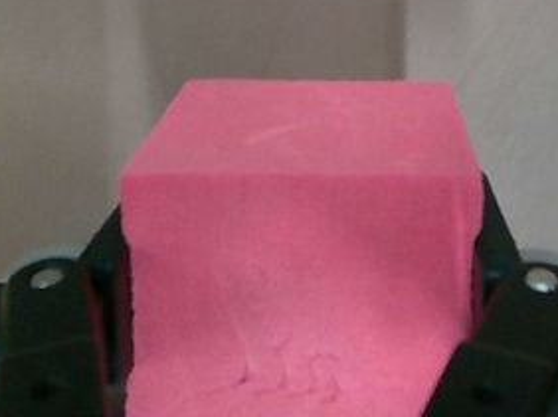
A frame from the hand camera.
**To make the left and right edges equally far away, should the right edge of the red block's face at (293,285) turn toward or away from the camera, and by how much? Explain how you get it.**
Normal (right, down, forward): [-0.09, 0.40, -0.91]
Result: turn it away from the camera by 5 degrees

